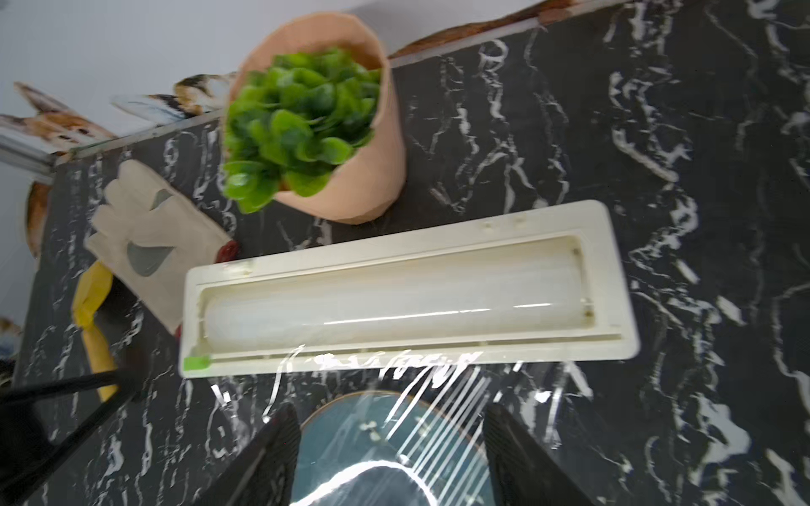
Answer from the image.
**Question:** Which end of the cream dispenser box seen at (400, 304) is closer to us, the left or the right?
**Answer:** right

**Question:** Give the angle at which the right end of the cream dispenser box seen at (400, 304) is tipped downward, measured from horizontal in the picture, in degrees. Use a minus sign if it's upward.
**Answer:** -8

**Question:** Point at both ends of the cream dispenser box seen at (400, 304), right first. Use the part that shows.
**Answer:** (625, 273) and (178, 334)

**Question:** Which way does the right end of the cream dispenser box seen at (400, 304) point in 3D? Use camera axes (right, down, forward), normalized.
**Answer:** x=0.96, y=-0.17, z=-0.24

